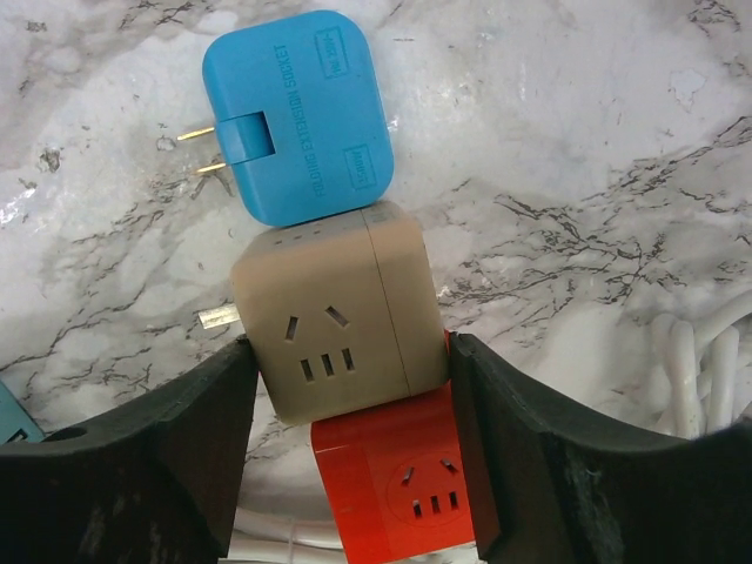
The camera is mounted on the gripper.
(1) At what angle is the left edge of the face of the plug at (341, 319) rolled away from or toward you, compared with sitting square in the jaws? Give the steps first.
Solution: Normal (right, down, forward): x=0.09, y=0.24, z=-0.97
Line between the fingertips: x=1.00, y=-0.02, z=-0.02
Result: Toward by 6°
